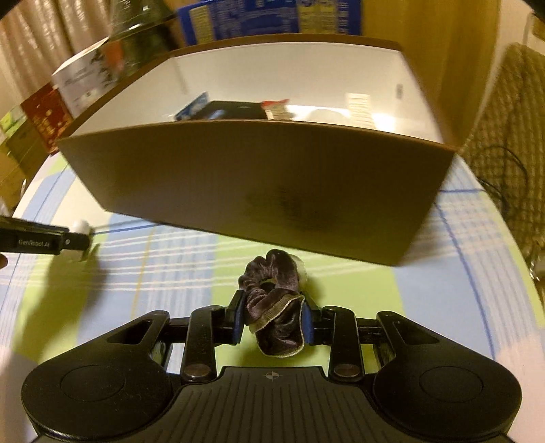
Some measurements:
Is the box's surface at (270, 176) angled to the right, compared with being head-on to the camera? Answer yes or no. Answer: no
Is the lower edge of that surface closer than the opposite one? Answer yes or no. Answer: no
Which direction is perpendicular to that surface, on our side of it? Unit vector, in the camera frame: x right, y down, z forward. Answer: [-0.28, 0.79, -0.54]
